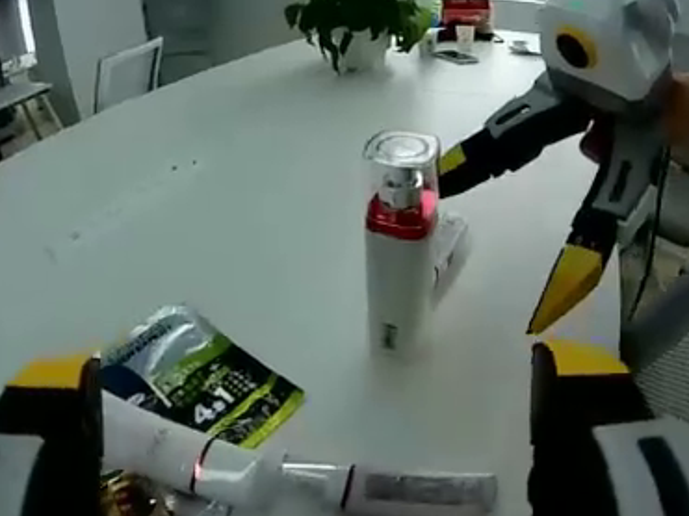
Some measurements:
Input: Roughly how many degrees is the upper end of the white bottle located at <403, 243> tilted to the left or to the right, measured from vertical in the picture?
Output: 3° right
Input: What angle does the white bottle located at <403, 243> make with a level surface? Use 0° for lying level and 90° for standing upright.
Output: 85°
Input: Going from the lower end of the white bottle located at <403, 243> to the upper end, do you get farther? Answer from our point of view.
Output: No
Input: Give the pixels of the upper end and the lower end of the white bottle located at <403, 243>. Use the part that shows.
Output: <406, 132> and <395, 353>
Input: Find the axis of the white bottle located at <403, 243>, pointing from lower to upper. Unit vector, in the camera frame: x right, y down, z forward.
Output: x=-0.04, y=-0.81, z=-0.59
